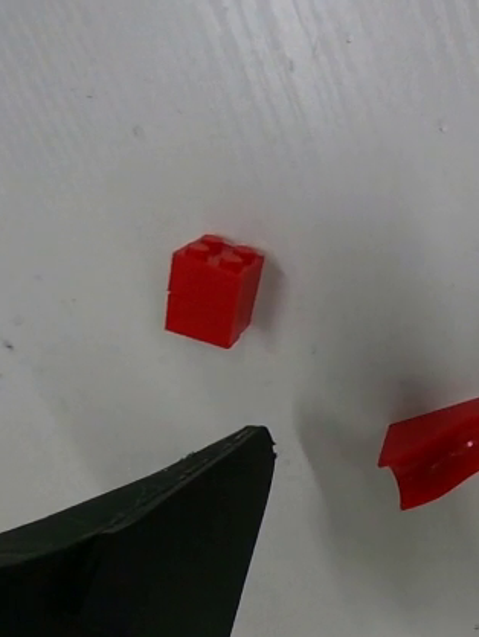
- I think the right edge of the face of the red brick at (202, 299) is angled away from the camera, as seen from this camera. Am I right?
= no
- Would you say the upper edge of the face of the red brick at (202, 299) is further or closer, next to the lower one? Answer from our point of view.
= closer
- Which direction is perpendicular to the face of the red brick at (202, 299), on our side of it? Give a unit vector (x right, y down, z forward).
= [-0.37, 0.35, -0.86]
